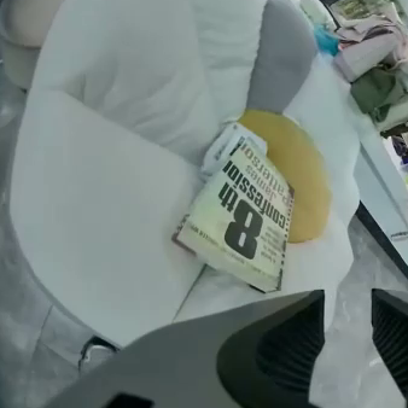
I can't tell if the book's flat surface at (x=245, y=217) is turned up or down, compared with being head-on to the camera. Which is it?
up
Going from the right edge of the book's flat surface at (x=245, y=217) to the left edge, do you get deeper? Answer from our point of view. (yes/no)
no
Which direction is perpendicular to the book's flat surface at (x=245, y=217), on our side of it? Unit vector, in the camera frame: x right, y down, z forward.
(0.52, -0.36, -0.77)
